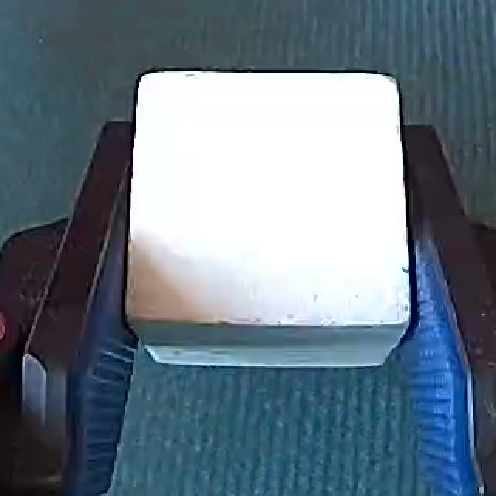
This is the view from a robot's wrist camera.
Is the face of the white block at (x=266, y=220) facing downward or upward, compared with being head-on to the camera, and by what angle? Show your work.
Normal (right, down, forward): (-0.13, -0.31, -0.94)
Result: 20° up

